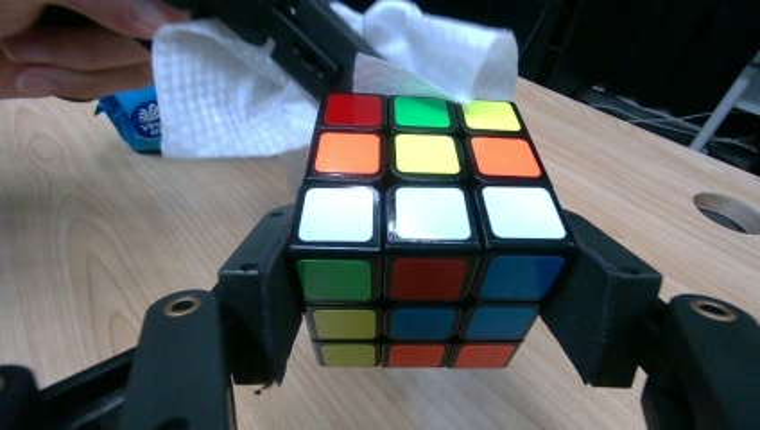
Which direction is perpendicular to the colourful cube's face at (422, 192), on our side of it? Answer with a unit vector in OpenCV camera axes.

x=0.05, y=-0.60, z=-0.80

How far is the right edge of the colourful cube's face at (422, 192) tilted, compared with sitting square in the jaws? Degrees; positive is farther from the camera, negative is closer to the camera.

2

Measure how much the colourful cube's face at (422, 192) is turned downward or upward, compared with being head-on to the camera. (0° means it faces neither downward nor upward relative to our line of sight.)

upward by 41 degrees

